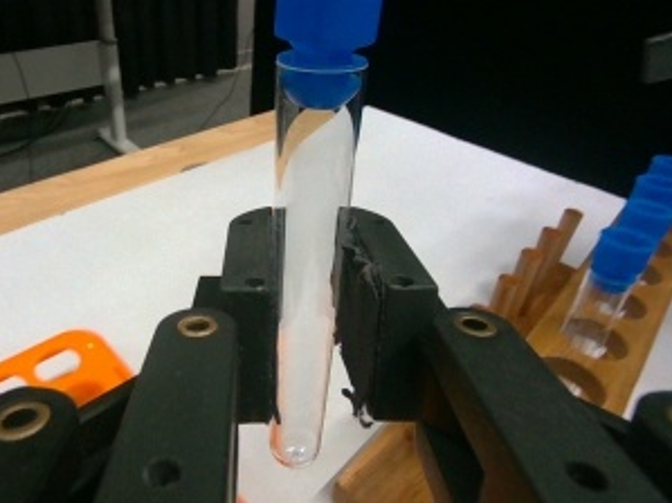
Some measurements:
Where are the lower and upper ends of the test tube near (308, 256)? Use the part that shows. (298, 466) and (318, 53)
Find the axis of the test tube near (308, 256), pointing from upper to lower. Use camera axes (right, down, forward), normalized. (-0.07, 0.84, 0.53)
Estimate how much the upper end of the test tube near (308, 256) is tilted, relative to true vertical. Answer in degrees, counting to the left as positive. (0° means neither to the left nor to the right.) 4
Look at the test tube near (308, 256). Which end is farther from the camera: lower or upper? Lower
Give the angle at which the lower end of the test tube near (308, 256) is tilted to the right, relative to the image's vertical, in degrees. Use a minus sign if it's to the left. -3
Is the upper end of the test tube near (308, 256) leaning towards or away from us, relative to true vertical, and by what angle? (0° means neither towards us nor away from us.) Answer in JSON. {"direction": "away", "degrees": 4}
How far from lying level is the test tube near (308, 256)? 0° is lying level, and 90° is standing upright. 84°
